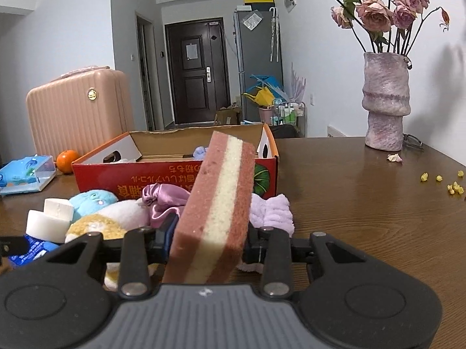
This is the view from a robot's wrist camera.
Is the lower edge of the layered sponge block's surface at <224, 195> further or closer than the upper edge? Closer
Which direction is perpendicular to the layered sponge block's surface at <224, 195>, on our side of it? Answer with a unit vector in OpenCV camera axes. (0.28, -0.75, -0.59)
